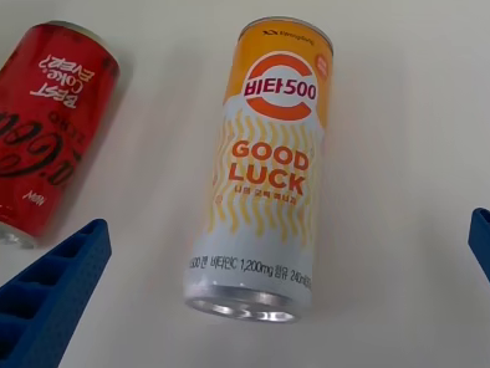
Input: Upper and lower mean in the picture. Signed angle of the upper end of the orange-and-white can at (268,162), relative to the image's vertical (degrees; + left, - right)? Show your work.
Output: Ends: upper (290,18); lower (245,318)
Result: -8
